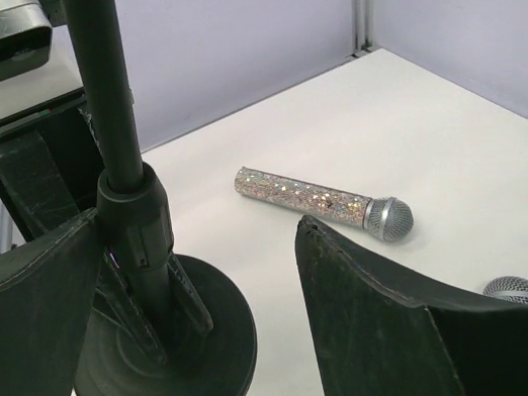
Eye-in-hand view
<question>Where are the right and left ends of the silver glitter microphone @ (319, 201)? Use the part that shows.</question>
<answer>(412, 227) and (235, 178)</answer>
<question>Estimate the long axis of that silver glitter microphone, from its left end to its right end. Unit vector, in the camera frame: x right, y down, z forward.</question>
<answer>x=0.84, y=0.25, z=-0.49</answer>
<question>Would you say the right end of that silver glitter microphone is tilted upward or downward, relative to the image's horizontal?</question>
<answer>down</answer>
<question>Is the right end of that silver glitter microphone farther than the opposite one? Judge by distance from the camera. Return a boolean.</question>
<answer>false</answer>
